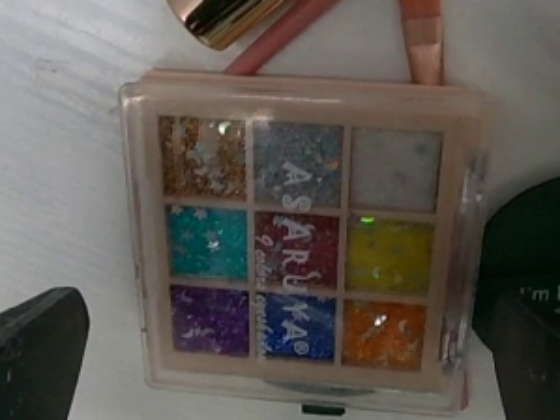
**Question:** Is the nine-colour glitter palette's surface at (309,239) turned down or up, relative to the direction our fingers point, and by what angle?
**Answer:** up by 26°

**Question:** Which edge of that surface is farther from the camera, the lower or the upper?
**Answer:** lower

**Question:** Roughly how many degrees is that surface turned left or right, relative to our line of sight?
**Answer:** left by 5°

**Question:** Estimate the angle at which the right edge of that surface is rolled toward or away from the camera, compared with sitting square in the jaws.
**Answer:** toward by 4°

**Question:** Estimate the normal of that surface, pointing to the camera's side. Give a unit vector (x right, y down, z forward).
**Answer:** x=-0.11, y=0.41, z=-0.91

